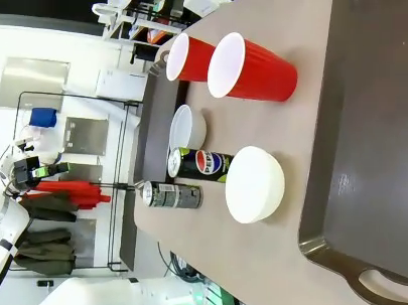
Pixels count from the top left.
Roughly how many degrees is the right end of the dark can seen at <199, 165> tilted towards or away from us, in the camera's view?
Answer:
Away by 21°
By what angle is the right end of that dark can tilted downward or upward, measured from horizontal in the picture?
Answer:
Down by 8°
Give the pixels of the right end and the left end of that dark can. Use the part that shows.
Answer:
<231, 169> and <168, 160>
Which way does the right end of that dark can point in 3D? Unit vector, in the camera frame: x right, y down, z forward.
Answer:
x=0.92, y=0.15, z=0.36
